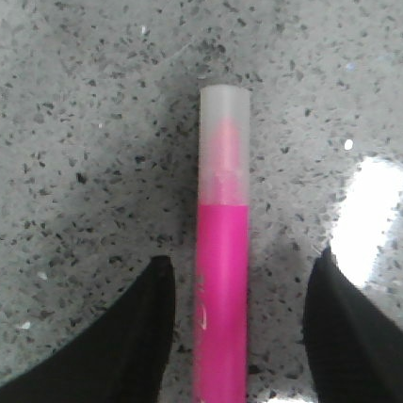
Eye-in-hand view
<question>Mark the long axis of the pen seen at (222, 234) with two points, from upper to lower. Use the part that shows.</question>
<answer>(229, 85) and (214, 402)</answer>
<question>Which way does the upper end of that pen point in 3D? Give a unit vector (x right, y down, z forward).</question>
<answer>(0.05, -1.00, 0.01)</answer>
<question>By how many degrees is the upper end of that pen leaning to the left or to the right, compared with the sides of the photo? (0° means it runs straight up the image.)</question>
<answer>3 degrees to the right</answer>
